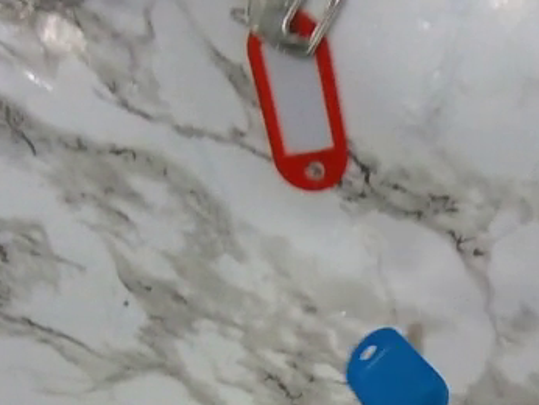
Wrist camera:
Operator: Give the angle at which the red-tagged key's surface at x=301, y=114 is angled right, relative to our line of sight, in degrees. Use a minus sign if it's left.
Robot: -1
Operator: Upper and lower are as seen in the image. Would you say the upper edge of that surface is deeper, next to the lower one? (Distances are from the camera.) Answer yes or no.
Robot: no
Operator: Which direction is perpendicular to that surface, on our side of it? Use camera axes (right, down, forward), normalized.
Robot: [-0.06, 0.31, -0.95]
